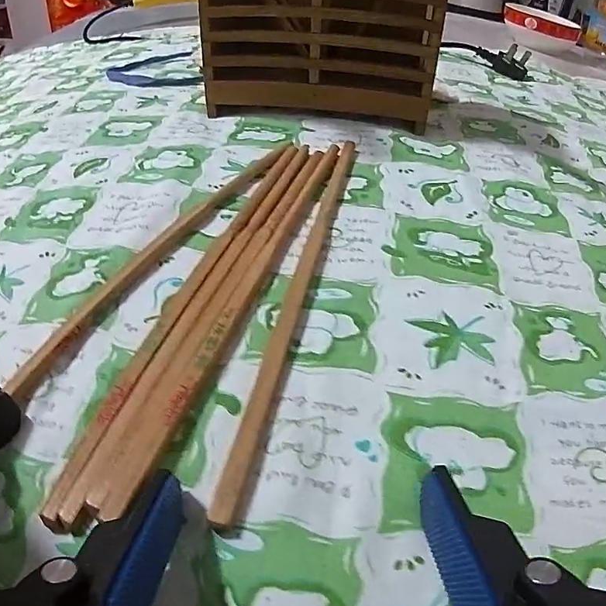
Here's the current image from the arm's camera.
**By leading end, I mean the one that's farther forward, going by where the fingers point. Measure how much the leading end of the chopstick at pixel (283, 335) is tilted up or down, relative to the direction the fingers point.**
Up by 36 deg

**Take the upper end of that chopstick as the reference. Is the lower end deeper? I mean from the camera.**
No

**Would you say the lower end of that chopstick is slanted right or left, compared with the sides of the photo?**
Left

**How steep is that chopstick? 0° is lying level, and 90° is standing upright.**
0 deg

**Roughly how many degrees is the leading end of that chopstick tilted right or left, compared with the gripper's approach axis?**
Right by 16 deg

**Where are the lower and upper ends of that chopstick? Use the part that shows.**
(218, 528) and (351, 143)

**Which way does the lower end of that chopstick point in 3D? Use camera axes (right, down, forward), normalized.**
[-0.23, 0.69, -0.69]

